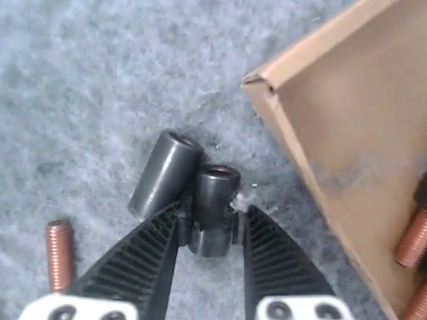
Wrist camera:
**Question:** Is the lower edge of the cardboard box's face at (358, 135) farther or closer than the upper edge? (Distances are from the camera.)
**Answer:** Farther

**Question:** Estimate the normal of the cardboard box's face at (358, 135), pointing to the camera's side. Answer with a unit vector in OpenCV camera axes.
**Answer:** [0.03, 0.23, -0.97]

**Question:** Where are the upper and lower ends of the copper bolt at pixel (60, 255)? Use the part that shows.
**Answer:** (57, 220) and (62, 292)

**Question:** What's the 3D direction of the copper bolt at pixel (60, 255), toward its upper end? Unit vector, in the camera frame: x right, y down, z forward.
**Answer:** [-0.01, -1.00, -0.09]

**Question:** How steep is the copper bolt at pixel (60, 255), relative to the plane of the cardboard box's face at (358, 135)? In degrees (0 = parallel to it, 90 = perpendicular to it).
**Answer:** 8°

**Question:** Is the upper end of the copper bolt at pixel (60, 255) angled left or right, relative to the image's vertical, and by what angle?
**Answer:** Left by 4°

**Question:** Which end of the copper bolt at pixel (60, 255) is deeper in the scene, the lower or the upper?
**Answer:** Lower

